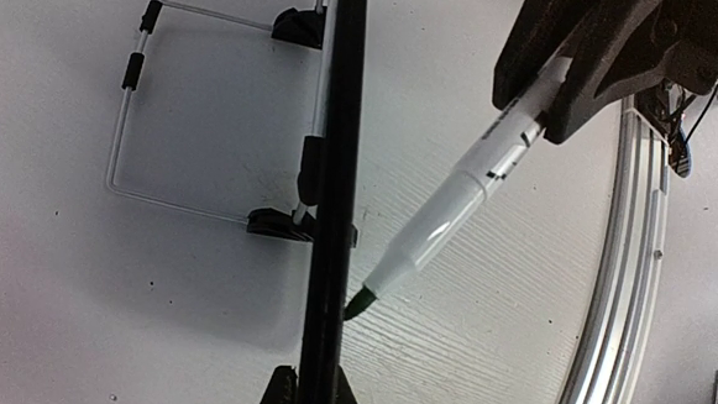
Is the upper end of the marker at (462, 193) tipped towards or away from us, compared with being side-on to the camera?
Away from us
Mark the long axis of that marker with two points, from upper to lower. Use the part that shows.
(568, 57) and (345, 319)
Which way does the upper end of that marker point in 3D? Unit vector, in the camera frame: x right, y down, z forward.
x=0.69, y=-0.69, z=0.25
